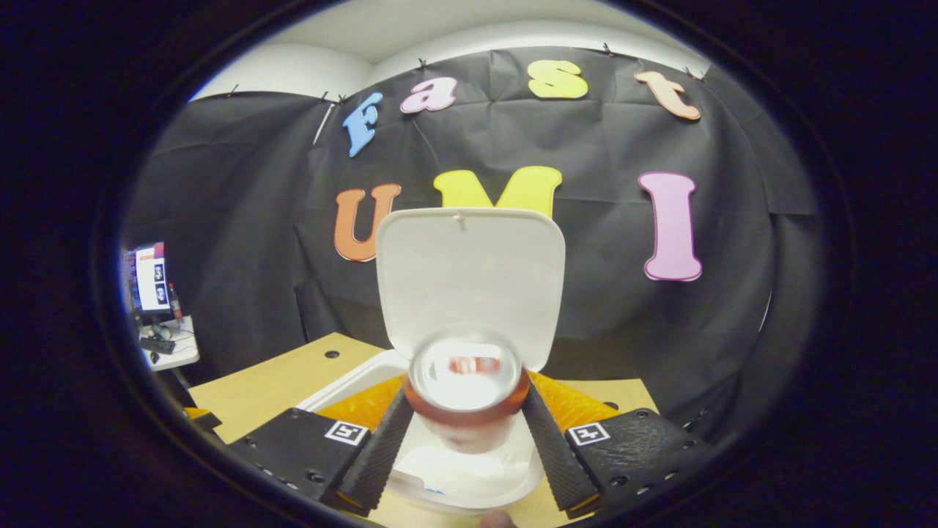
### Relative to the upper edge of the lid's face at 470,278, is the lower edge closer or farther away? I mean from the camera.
farther away

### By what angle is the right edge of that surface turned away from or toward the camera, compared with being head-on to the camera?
toward by 16 degrees

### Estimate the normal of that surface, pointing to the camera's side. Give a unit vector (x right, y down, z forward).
(-0.28, 0.15, -0.95)

